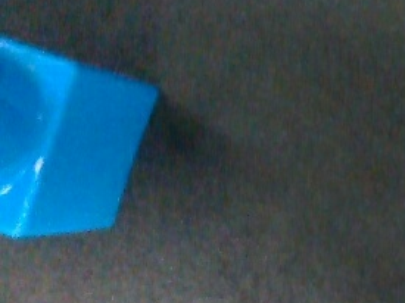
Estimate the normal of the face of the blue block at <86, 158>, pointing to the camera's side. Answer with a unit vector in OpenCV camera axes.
[0.90, 0.30, -0.32]
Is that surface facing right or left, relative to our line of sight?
Right
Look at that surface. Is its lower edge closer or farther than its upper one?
Farther
